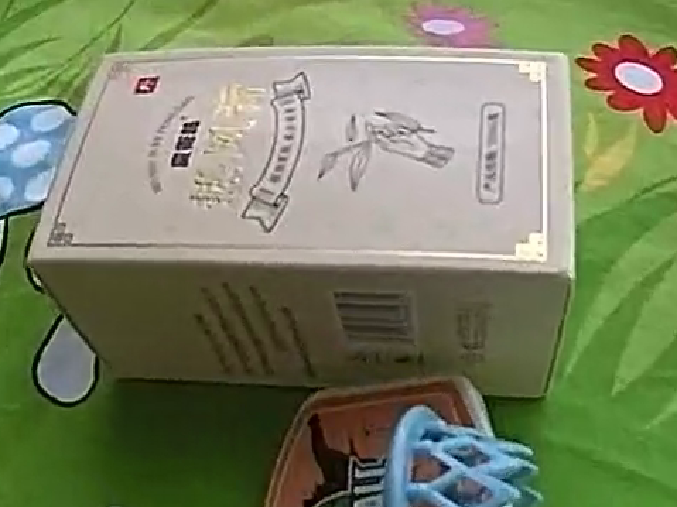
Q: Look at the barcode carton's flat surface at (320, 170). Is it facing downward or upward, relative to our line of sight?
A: Up.
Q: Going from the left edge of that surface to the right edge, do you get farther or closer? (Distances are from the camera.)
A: Closer.
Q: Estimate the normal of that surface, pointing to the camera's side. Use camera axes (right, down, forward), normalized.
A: [-0.12, -0.53, -0.84]
